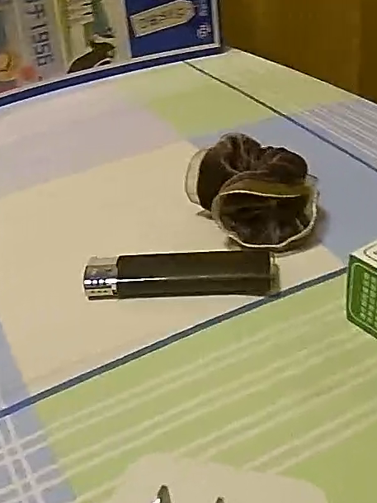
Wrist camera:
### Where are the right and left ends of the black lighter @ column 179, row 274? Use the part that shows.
column 276, row 272 and column 82, row 279

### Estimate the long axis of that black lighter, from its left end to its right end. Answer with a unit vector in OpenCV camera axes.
(1.00, -0.03, -0.09)

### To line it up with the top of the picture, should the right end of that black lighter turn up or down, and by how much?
Turn it 2° down.

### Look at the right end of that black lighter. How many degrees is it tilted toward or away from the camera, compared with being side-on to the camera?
6° toward.

